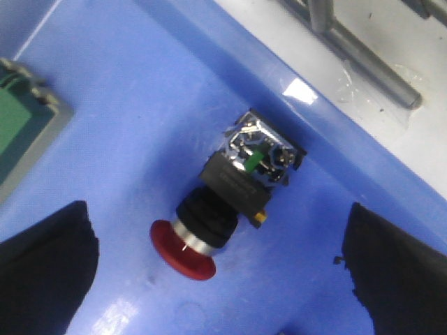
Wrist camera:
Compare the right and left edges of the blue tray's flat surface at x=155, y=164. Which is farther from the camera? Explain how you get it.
Normal (right, down, forward): (-0.15, 0.10, -0.98)
Result: left
